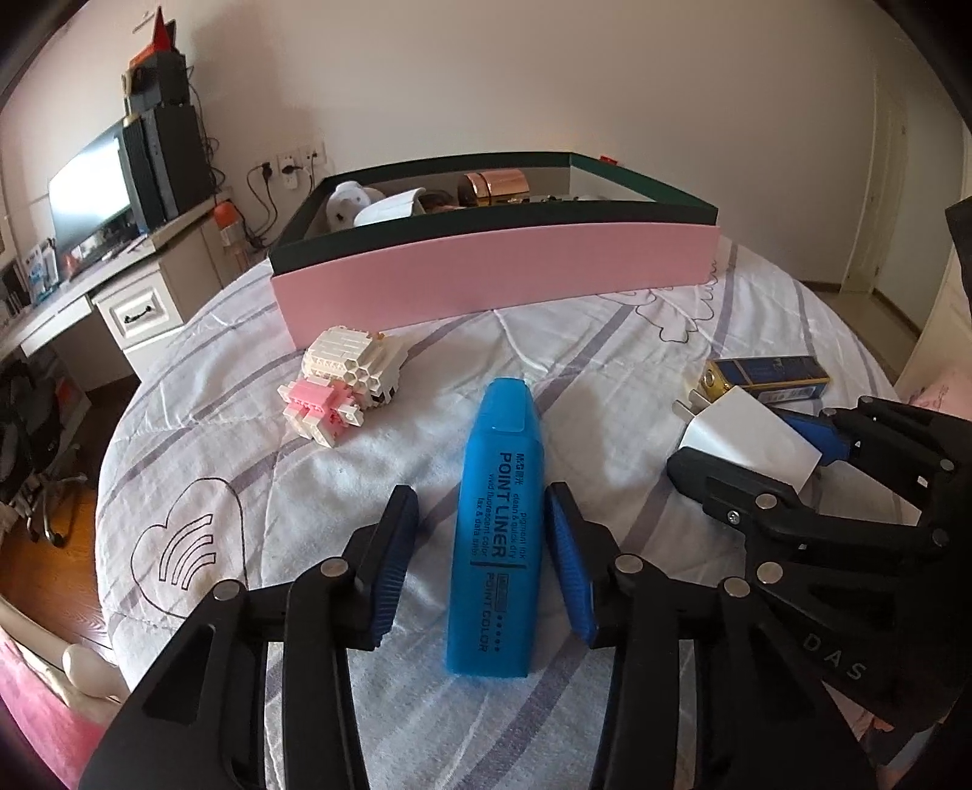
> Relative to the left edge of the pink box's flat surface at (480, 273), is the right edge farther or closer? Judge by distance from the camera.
Farther
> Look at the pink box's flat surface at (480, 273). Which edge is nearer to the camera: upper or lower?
Upper
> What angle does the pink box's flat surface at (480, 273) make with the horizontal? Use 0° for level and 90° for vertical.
89 degrees
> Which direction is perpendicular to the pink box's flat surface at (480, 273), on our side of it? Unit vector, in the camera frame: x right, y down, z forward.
(0.26, 0.64, -0.72)
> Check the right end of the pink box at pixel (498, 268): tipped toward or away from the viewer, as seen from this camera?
Away
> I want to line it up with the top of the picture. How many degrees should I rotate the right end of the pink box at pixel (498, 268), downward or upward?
Turn it 7 degrees down
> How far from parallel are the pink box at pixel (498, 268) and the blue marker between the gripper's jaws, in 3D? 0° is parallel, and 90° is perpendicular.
70 degrees
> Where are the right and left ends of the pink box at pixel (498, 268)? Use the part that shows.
(722, 255) and (277, 313)
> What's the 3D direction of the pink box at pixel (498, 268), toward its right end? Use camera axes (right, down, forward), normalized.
(0.96, -0.20, 0.17)
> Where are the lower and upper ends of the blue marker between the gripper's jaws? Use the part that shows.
(485, 676) and (506, 378)
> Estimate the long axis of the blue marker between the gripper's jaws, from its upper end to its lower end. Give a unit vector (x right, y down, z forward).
(-0.07, 0.77, -0.63)
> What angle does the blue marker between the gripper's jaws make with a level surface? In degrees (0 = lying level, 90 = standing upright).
8 degrees
